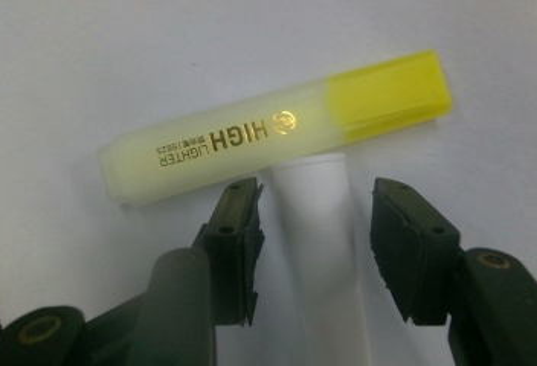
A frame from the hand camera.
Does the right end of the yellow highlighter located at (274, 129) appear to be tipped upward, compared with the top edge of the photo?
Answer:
yes
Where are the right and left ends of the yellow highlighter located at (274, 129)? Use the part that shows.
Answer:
(446, 78) and (104, 181)
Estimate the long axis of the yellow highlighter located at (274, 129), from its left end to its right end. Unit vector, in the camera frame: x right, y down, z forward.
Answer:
(0.95, -0.30, -0.01)
